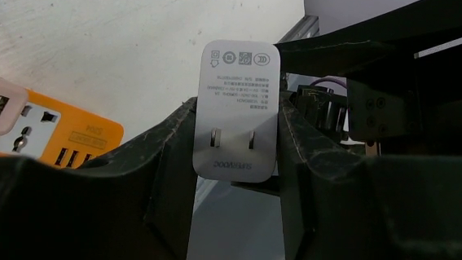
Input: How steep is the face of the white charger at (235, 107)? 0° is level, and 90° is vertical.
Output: 62 degrees.
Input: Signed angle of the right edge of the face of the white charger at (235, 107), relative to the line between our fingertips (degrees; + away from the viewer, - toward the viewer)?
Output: 2
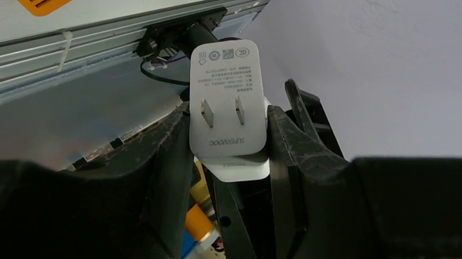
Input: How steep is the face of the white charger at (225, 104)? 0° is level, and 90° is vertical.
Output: 76 degrees.
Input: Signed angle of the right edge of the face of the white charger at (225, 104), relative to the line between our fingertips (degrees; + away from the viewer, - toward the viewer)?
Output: -3
